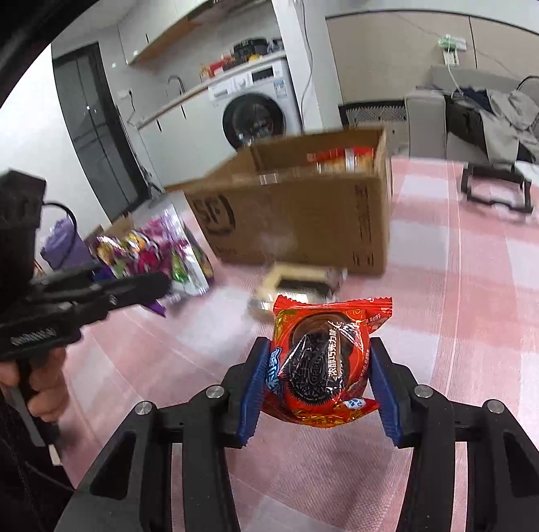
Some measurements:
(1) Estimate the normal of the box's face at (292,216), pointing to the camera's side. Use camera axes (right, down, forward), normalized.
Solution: x=-0.44, y=0.68, z=-0.59
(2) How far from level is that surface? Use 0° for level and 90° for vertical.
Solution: 90 deg
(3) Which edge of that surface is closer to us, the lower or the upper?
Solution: upper
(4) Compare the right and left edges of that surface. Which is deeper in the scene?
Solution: left
